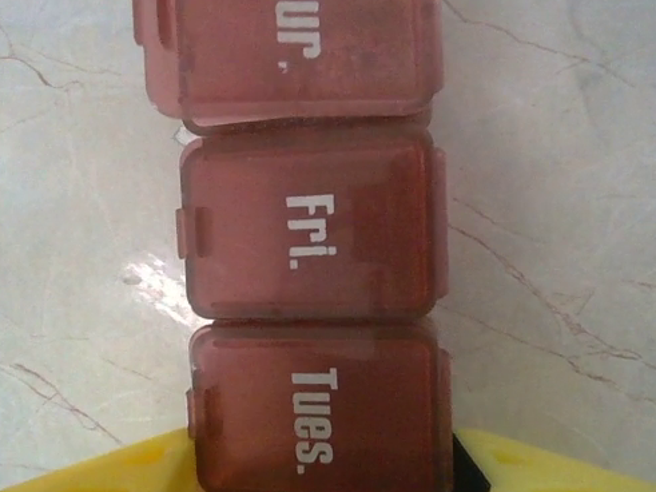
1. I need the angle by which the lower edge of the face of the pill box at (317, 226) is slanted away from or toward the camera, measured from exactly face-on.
away by 3°
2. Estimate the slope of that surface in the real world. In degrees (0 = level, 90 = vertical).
6°
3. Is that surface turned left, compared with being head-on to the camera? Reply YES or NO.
YES
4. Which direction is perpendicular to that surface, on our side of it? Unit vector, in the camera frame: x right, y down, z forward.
[-0.15, 0.09, -0.98]
